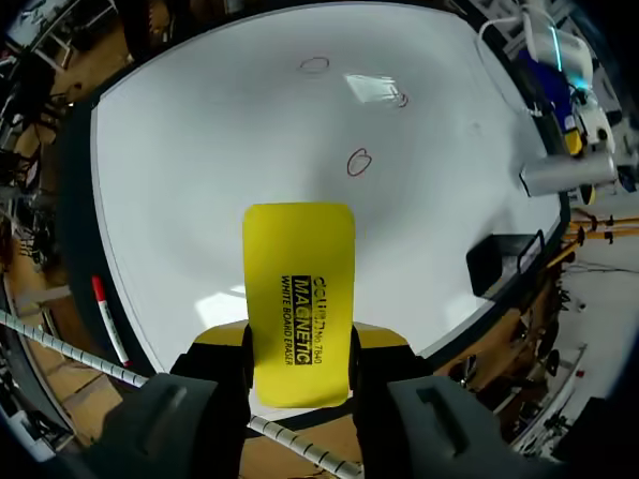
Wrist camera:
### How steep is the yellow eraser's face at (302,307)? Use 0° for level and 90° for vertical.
2°.

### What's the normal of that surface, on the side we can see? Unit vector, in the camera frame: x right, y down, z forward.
(0.08, 0.01, -1.00)

